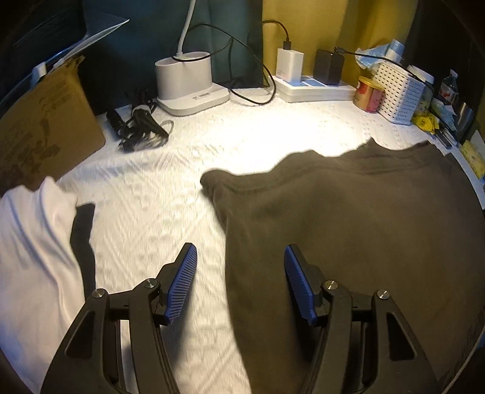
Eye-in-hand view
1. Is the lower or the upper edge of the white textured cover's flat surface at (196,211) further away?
Upper
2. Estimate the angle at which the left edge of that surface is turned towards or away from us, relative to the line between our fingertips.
1 degree towards
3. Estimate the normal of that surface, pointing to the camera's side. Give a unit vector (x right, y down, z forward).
(0.04, -0.59, -0.81)
